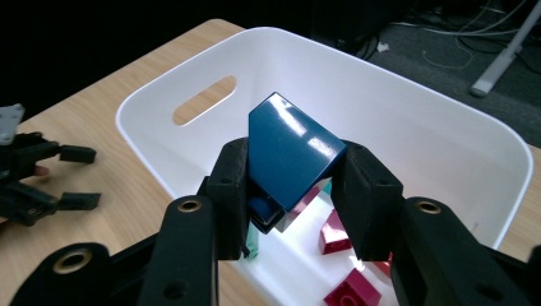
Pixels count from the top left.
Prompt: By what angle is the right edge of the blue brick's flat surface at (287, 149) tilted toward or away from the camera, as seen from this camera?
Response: 7 degrees toward the camera

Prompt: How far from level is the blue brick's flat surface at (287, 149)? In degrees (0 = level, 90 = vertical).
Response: 21 degrees

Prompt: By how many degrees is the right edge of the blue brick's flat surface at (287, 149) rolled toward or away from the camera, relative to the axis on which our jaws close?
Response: 11 degrees toward the camera

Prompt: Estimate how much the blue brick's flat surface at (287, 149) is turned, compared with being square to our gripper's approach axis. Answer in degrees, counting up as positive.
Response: 35

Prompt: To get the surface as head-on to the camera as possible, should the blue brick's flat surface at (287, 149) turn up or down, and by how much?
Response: turn it 18 degrees down

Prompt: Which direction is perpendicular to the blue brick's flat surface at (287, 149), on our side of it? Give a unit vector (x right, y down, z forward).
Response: [-0.17, -0.29, -0.94]

